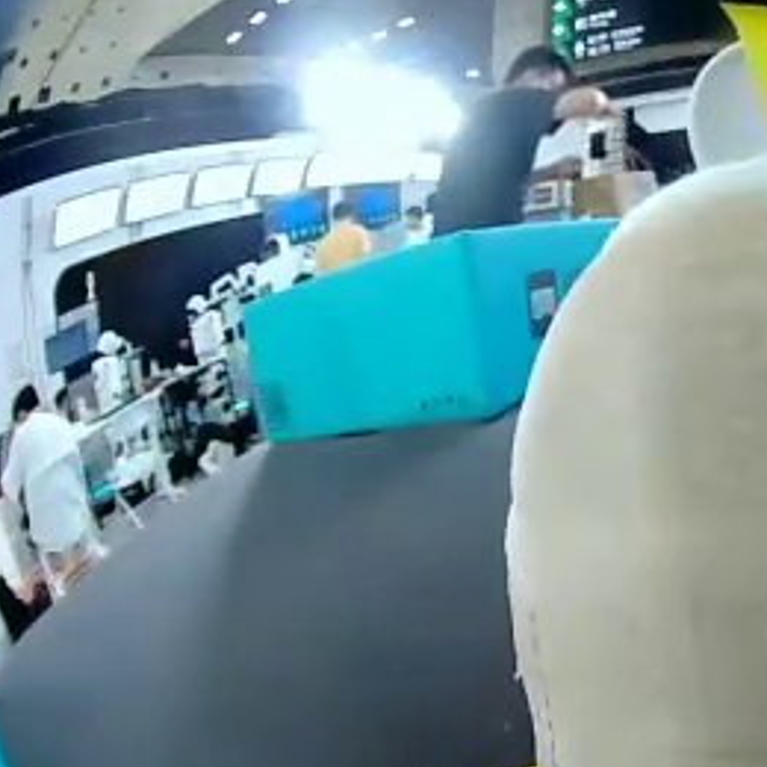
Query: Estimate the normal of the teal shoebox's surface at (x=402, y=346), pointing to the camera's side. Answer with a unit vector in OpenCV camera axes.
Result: x=-0.64, y=0.30, z=-0.71
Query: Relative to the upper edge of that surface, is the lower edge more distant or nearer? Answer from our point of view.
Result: more distant
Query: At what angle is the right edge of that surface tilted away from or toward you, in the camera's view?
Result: toward me by 40 degrees
